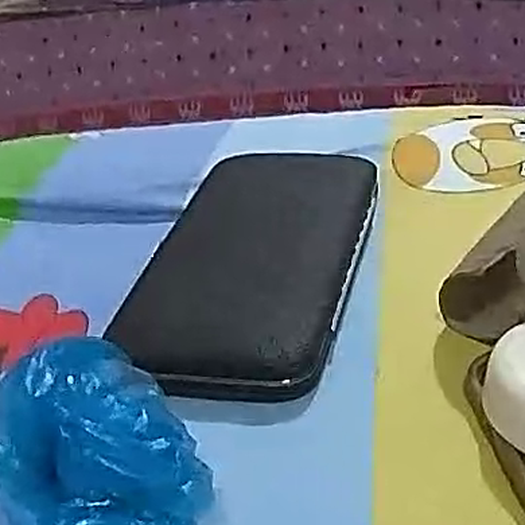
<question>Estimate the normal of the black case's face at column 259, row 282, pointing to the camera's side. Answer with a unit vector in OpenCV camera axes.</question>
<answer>x=-0.09, y=-0.82, z=-0.56</answer>
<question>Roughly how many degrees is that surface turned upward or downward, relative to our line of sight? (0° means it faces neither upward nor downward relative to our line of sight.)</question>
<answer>54° up</answer>
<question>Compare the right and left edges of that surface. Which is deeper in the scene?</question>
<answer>Left</answer>
